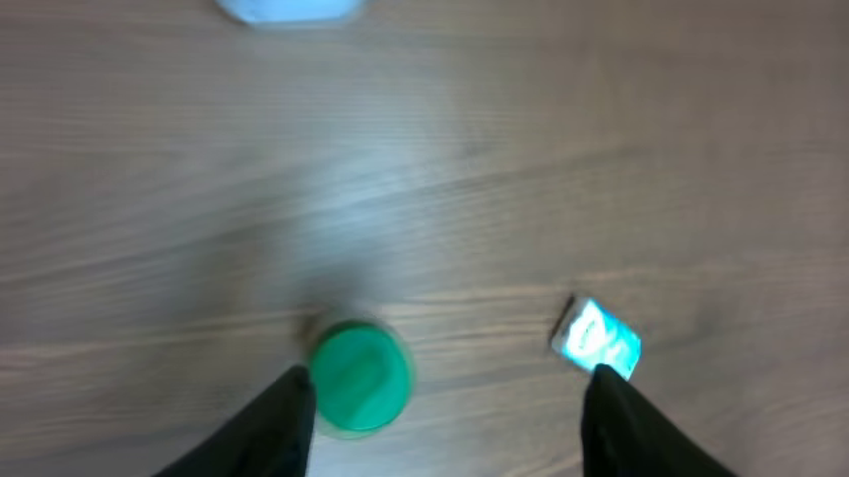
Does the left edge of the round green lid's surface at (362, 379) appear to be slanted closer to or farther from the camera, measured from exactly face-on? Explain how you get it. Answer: Normal (right, down, forward): (0.29, 0.01, -0.96)
Result: closer
